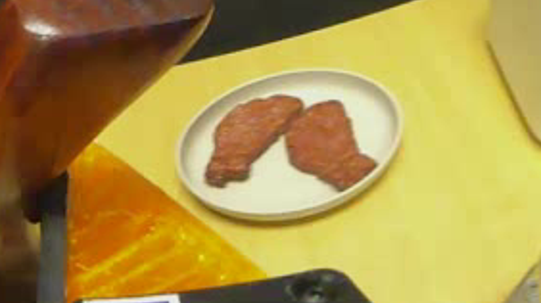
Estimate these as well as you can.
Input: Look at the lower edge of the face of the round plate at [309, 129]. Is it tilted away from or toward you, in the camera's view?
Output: toward me
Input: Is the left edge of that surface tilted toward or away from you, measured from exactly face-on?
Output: away from me
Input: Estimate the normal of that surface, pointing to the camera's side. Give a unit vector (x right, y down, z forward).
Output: (-0.17, -0.63, -0.76)
